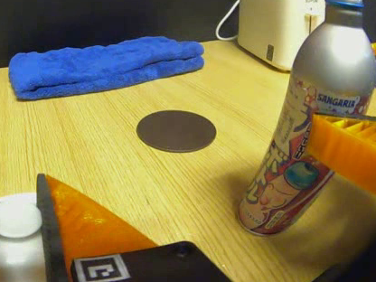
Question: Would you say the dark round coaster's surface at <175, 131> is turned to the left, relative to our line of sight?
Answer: no

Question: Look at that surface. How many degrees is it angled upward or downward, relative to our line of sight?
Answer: 56° upward

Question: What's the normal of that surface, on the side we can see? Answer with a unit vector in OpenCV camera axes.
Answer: x=0.14, y=-0.80, z=-0.58

